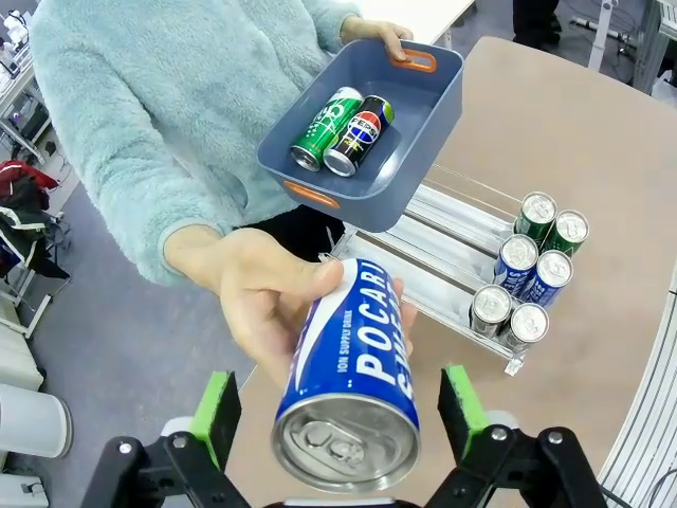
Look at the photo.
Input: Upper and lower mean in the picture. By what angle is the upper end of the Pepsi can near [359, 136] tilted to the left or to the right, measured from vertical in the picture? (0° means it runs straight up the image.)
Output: 38 deg right
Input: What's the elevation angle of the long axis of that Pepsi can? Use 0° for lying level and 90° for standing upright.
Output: 2 deg
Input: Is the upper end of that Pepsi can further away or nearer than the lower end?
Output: further away
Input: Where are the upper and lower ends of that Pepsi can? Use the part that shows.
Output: [386, 101] and [332, 171]
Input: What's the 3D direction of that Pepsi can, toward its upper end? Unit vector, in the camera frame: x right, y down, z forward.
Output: (0.56, -0.81, 0.18)
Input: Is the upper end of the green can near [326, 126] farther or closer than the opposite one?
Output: farther
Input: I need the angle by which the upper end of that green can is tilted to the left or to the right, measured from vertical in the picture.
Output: 37 deg right
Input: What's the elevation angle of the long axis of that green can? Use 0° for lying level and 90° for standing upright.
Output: 3 deg
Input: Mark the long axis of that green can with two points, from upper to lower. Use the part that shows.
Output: [355, 89] and [299, 164]
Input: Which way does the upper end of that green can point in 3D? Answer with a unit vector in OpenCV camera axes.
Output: (0.53, -0.83, 0.17)
